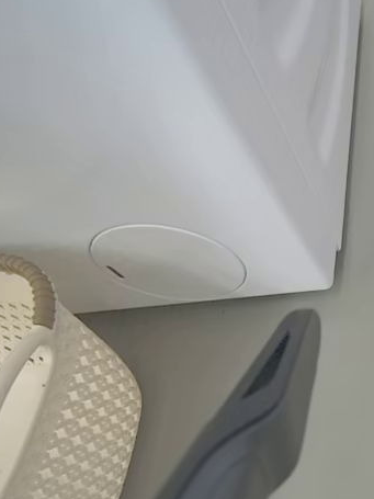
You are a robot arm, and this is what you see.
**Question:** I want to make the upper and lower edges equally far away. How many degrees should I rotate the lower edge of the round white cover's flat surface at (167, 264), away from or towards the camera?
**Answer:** turn it 61 deg towards the camera

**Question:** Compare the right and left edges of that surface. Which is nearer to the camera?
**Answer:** right

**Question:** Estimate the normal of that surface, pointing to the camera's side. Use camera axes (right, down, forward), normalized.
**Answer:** x=-0.20, y=0.84, z=-0.50

